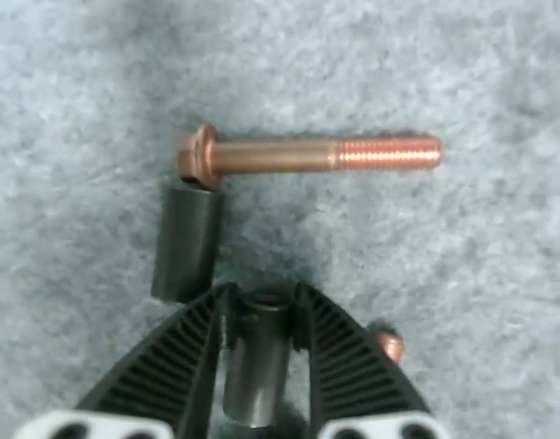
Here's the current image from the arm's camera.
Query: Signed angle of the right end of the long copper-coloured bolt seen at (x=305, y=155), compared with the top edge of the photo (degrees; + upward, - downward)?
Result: 2
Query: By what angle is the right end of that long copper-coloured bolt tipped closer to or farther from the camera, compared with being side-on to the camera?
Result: 7 deg closer to the camera.
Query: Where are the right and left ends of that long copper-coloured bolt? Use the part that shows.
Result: (x=441, y=150) and (x=176, y=160)
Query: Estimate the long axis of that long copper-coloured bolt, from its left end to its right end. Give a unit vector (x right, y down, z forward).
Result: [0.98, -0.01, -0.18]
